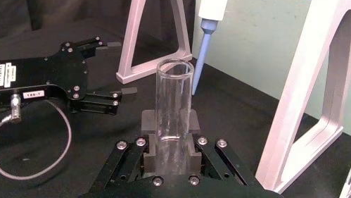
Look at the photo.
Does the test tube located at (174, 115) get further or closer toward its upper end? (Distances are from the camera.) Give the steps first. Ends: upper (181, 60); lower (167, 175)
Axis, lower to upper (right, down, forward): x=0.11, y=-0.87, z=-0.47
Result: Closer
